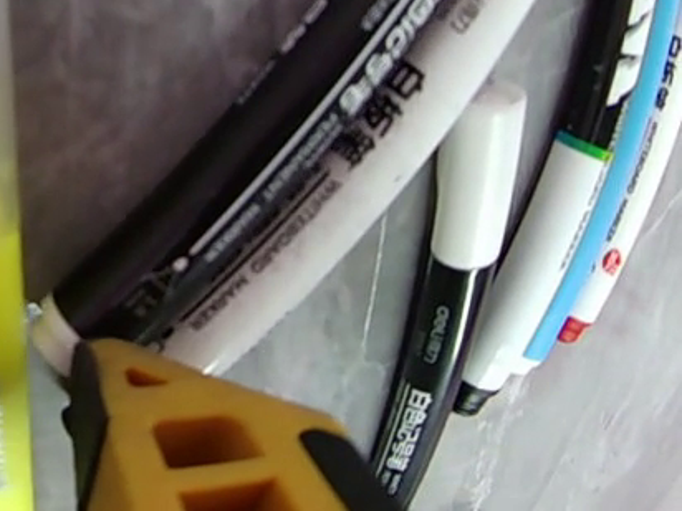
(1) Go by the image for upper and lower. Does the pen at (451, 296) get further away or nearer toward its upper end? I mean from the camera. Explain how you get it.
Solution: Ends: upper (489, 81); lower (379, 500)
Axis, lower to upper (right, down, forward): x=0.09, y=-0.84, z=-0.54
Result: Nearer.
